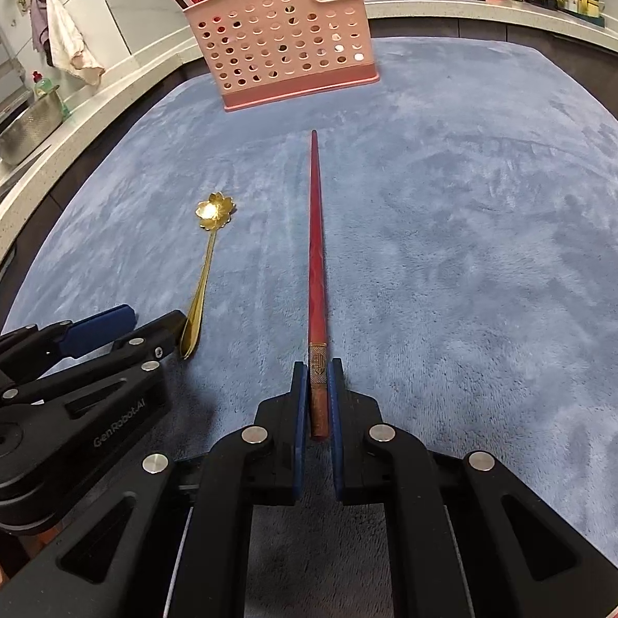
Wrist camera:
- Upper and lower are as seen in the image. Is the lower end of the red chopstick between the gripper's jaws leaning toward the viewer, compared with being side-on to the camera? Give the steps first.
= Ends: lower (320,440); upper (314,130)
Axis, upper to lower (right, down, forward): [0.00, 0.82, -0.57]
Result: yes
